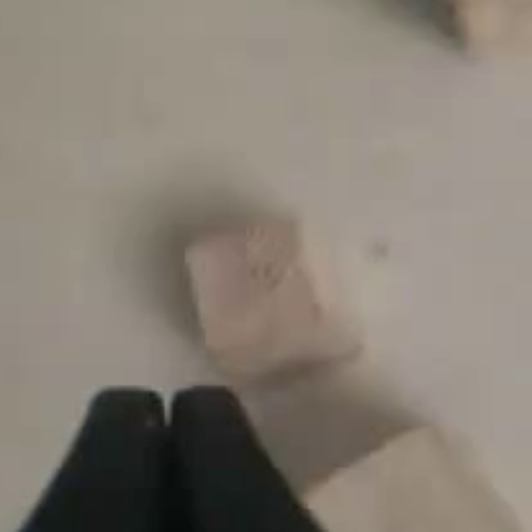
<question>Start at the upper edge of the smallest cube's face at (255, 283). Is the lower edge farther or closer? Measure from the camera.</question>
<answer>closer</answer>
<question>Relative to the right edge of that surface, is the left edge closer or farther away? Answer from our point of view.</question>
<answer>farther away</answer>
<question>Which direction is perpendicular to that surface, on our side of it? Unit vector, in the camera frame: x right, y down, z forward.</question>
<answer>x=-0.40, y=-0.30, z=-0.86</answer>
